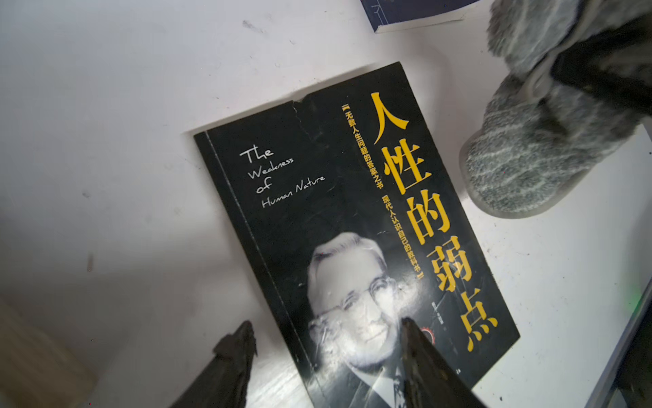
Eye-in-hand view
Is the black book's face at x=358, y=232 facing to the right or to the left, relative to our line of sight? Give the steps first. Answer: Normal (right, down, forward): (0.31, -0.14, -0.94)
Result: right
